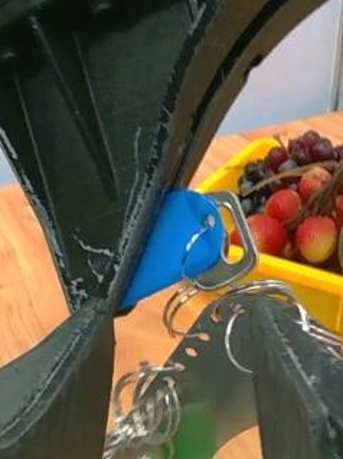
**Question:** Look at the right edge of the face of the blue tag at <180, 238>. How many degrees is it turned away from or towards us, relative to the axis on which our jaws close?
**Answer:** 19° towards us

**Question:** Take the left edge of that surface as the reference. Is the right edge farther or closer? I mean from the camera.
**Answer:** closer

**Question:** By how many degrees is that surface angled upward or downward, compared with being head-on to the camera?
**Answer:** 4° downward

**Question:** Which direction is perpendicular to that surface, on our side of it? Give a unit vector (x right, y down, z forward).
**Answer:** (-0.36, 0.05, -0.93)

